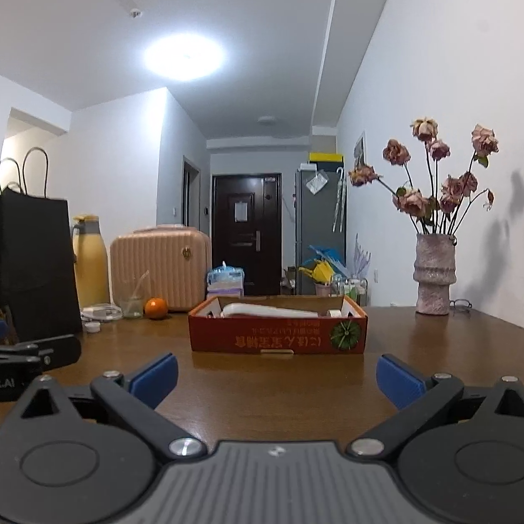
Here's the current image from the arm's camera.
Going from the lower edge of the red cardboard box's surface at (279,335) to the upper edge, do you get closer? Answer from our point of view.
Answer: Yes.
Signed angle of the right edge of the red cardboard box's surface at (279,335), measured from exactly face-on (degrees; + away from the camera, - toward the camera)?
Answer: -2
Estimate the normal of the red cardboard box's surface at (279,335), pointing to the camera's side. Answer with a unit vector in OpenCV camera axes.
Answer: (-0.08, 0.11, -0.99)
